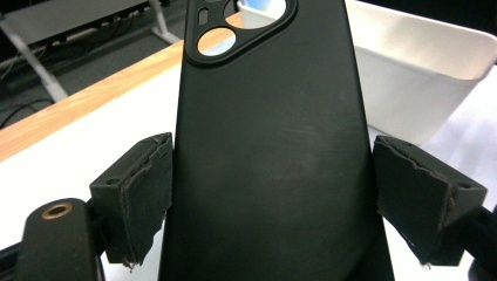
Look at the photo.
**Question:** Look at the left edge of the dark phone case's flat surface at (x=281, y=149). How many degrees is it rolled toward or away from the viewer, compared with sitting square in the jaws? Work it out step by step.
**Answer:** Normal (right, down, forward): [-0.07, -0.23, -0.97]
Line between the fingertips: [1.00, 0.00, 0.00]
Result: Away from the viewer by 4 degrees

